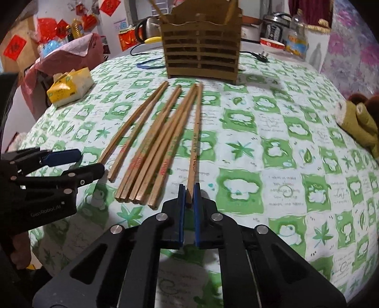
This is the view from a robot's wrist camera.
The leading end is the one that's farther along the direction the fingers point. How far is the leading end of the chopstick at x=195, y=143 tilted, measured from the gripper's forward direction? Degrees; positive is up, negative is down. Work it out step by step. Ends: upper x=201, y=82; lower x=188, y=204
Axis, lower to upper (right, down, forward): [0.10, -0.81, 0.58]
Fingers: [0.00, -0.27, 0.96]
Result: 38
